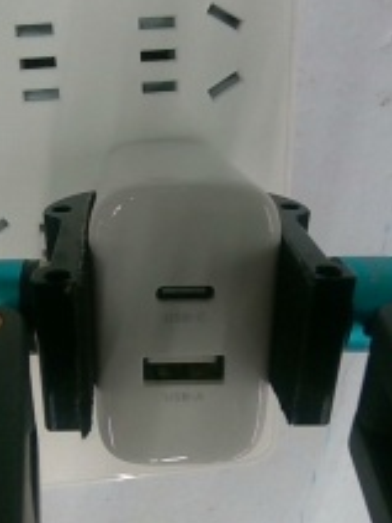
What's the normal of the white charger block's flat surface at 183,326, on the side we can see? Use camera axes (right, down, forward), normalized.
[0.11, 0.29, -0.95]
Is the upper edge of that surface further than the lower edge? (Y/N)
N
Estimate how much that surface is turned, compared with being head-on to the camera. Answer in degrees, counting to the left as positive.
-5
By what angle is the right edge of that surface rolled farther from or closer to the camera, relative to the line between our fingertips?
Closer by 1 deg.
